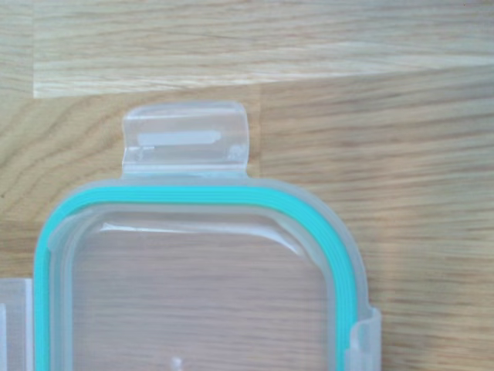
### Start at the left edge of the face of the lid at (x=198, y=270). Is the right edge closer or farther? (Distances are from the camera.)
Closer

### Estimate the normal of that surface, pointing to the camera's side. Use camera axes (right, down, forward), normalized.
(-0.34, 0.02, -0.94)

